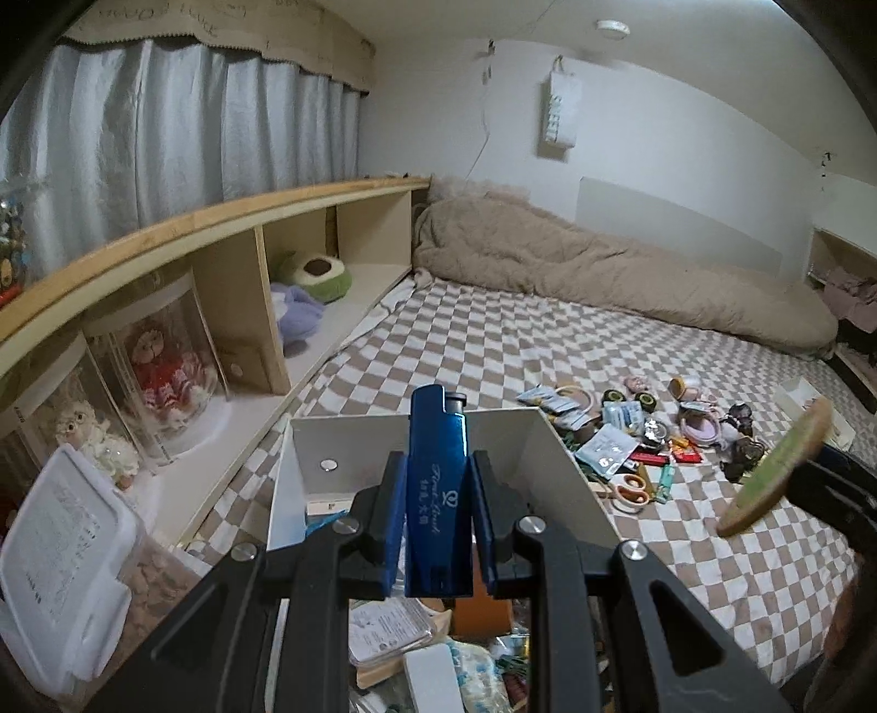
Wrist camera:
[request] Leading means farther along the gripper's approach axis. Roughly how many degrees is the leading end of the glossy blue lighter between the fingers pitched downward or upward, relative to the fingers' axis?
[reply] 40° up.
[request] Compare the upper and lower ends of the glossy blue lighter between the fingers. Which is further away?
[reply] Upper.
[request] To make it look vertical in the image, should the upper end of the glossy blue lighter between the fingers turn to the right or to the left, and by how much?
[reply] Turn it 1° right.
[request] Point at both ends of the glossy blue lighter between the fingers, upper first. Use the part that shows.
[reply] (438,384) and (440,597)
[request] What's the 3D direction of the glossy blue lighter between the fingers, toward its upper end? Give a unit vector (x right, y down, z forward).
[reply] (-0.01, -0.79, 0.62)
